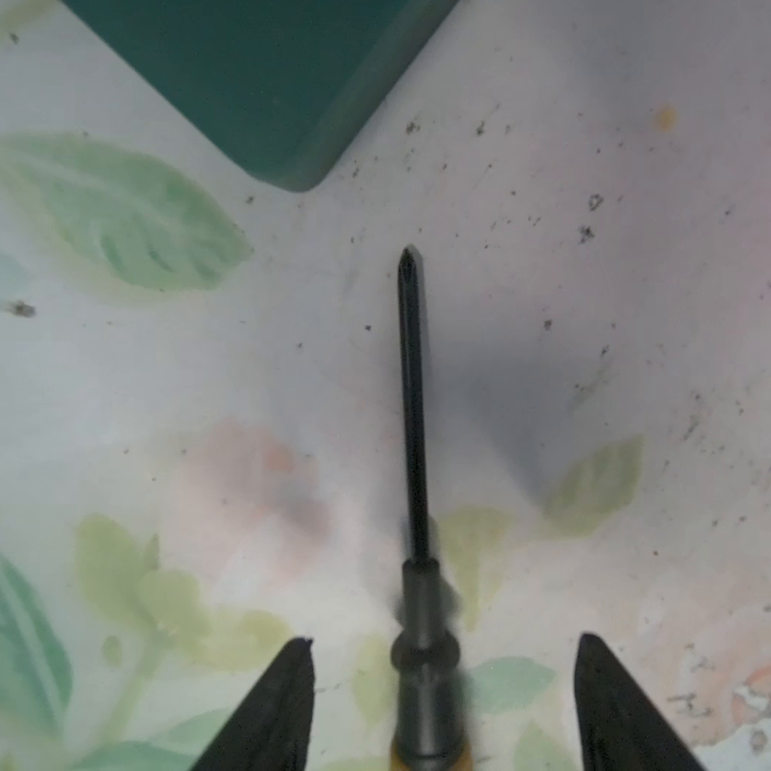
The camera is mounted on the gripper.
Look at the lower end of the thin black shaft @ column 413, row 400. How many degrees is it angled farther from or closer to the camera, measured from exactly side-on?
Farther by 16°.
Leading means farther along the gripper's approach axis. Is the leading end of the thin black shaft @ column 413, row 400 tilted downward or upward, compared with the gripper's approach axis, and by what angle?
Up by 74°.
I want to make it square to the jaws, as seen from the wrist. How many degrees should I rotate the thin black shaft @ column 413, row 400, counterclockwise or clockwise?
Turn it CW by 2°.
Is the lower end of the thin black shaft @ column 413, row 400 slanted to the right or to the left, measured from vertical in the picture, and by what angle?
Right by 2°.
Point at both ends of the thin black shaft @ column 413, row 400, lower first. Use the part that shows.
column 419, row 560 and column 407, row 247
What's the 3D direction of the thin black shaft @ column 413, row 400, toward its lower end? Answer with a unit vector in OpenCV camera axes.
x=0.06, y=0.97, z=0.23
